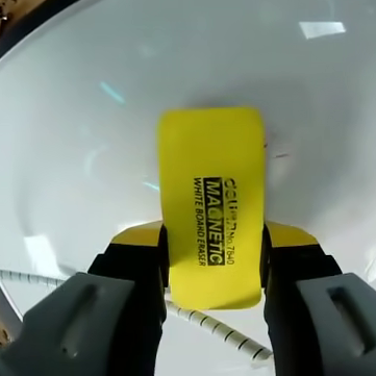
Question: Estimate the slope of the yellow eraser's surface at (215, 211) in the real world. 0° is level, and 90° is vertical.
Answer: 1°

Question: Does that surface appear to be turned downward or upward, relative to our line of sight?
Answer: downward

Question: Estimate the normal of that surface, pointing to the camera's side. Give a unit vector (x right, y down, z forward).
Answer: [-0.15, 0.19, -0.97]

